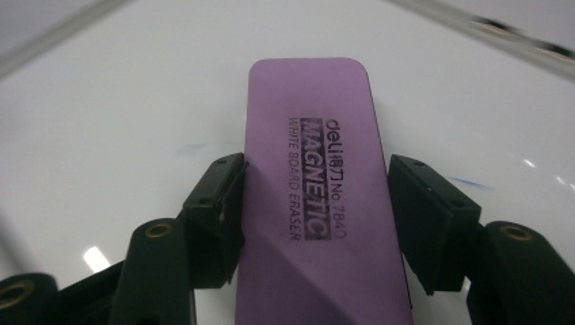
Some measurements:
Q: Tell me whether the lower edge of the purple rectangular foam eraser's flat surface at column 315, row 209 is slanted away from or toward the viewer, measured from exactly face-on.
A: Toward the viewer.
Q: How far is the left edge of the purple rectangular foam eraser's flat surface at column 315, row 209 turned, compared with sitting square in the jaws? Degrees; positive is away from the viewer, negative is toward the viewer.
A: 2
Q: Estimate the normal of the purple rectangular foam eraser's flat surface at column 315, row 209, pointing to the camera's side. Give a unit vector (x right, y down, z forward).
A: [-0.02, -0.44, -0.90]
